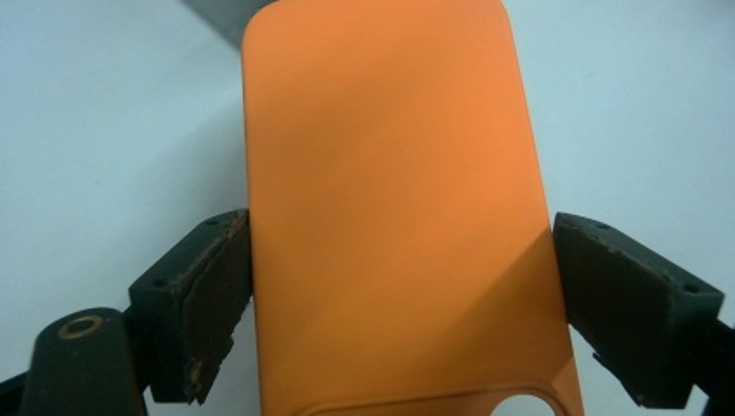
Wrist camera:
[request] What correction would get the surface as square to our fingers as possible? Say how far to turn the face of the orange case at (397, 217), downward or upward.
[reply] Turn it down by 28°.
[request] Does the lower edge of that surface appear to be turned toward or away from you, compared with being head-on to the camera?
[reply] Toward.
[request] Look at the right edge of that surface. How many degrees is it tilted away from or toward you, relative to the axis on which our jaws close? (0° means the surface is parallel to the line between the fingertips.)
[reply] Toward by 2°.
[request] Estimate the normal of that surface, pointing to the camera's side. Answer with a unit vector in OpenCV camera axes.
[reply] [-0.03, -0.18, -0.98]
